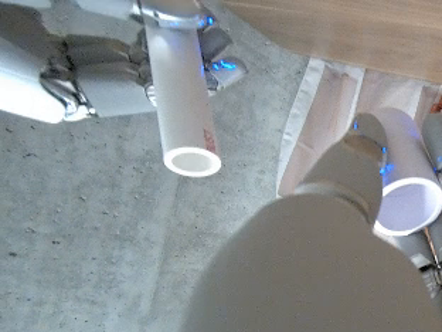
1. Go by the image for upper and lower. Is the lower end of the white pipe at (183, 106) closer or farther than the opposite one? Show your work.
Ends: lower (196, 176); upper (168, 24)
Axis, upper to lower (right, down, forward): x=0.09, y=0.84, z=-0.53
Result: Closer
